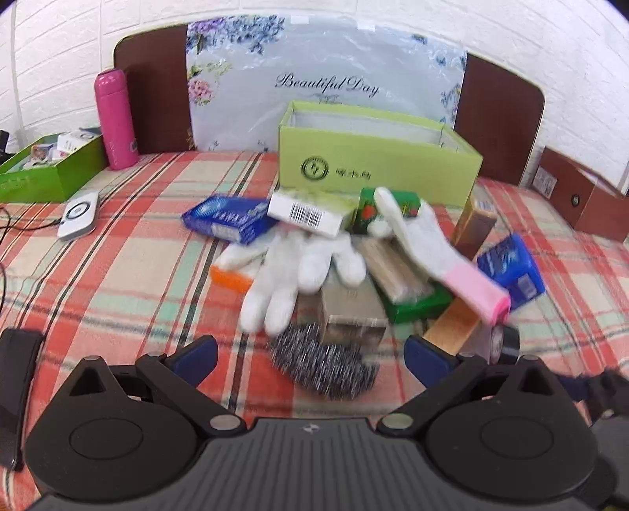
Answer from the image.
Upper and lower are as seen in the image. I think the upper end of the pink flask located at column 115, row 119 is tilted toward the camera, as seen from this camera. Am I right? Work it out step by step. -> Ends: upper column 108, row 70; lower column 125, row 168
Axis, lower to upper (right, down, forward): [0.09, -0.74, -0.67]
Result: Yes.
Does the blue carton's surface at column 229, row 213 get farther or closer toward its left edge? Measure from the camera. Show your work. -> Normal (right, down, forward): [-0.15, -0.80, -0.59]
Result: Farther.
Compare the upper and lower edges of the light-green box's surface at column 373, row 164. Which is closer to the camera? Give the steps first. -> Normal (right, down, forward): [-0.03, 0.69, -0.72]
Result: The upper edge.
